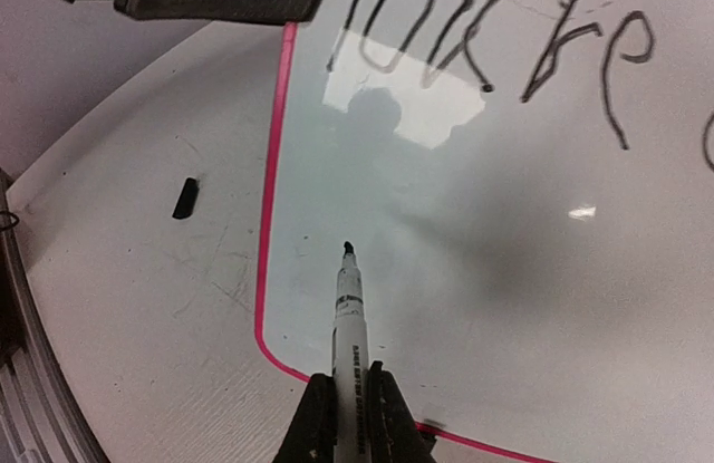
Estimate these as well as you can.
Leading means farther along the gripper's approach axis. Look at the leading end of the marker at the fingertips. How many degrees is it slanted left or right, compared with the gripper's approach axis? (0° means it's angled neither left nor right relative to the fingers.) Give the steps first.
Ends: upper (347, 242); lower (352, 462)
Axis, lower to upper (right, down, forward): (-0.03, -0.55, 0.83)
Fingers: (-0.02, -0.52, 0.85)
Result: 1° left
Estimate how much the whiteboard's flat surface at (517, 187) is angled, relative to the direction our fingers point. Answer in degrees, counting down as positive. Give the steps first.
Normal (right, down, forward): (-0.36, 0.41, -0.84)
Fingers: (-0.02, -0.52, 0.85)
Result: -6
